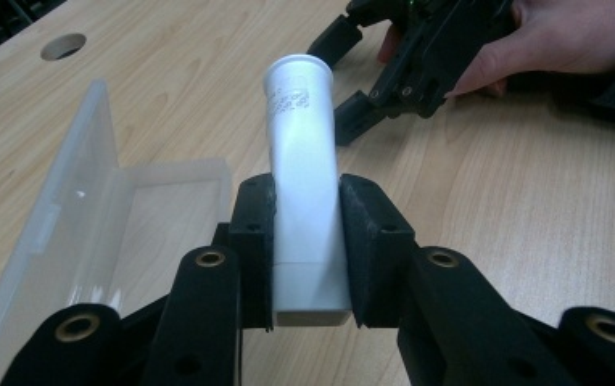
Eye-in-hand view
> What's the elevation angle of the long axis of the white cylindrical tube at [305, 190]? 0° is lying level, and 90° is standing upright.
8 degrees
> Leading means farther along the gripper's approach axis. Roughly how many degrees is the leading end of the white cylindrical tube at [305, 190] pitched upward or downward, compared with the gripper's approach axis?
46 degrees up
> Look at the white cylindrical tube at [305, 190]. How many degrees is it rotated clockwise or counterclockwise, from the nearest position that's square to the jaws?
1 degree CCW
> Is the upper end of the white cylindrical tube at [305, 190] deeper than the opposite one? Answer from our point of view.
yes
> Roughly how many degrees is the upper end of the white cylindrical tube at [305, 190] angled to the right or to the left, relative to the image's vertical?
3 degrees left
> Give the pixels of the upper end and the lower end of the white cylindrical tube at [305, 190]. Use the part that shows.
[298, 55] and [312, 325]
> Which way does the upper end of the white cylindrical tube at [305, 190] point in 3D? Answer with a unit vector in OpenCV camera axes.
x=-0.05, y=-0.89, z=0.45
